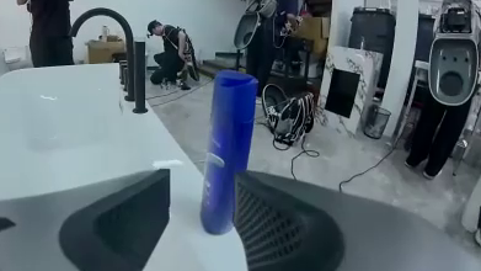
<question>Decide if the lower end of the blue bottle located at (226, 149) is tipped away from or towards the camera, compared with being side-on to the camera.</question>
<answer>away</answer>
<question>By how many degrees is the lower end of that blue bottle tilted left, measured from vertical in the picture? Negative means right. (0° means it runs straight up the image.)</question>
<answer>11</answer>
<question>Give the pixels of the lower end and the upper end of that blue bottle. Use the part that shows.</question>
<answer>(208, 233) and (239, 71)</answer>
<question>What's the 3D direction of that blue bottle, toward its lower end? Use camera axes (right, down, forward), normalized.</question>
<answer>[-0.18, 0.86, 0.48]</answer>
